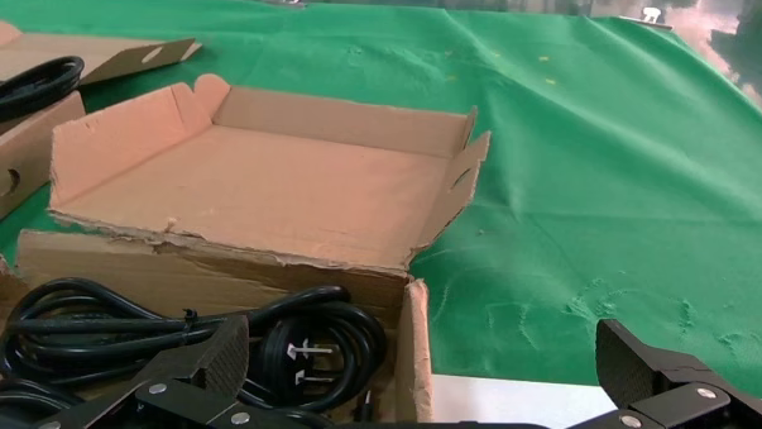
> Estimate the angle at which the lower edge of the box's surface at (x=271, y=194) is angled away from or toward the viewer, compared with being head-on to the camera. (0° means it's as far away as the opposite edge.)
toward by 62°
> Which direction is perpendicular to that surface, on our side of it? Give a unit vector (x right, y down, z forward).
[0.03, -0.86, -0.51]
